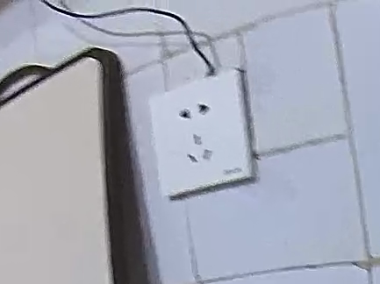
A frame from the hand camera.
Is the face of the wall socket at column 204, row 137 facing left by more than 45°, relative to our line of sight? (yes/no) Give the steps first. Normal (right, down, forward): [-0.62, -0.04, -0.79]
Result: No.
